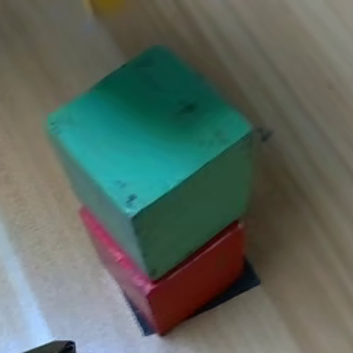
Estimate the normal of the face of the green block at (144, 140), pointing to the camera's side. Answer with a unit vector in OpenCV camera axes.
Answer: [-0.13, -0.59, -0.80]
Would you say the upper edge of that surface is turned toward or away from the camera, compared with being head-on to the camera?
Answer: Away from the camera
